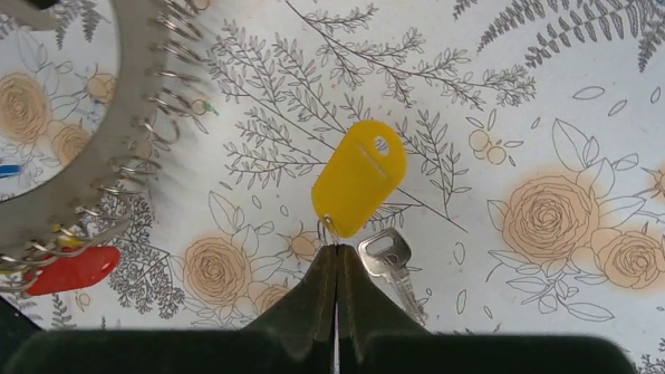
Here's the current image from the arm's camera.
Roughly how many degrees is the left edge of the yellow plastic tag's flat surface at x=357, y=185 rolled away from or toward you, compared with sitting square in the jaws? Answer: 38 degrees away from me.
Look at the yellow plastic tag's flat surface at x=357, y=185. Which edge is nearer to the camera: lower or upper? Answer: The upper edge.
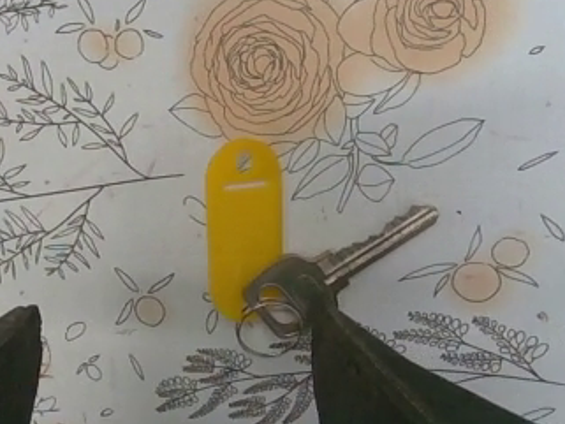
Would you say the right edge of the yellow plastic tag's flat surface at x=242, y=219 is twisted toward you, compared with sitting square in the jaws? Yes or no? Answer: Yes.
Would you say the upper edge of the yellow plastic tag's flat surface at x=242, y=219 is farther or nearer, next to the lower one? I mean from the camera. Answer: Nearer.
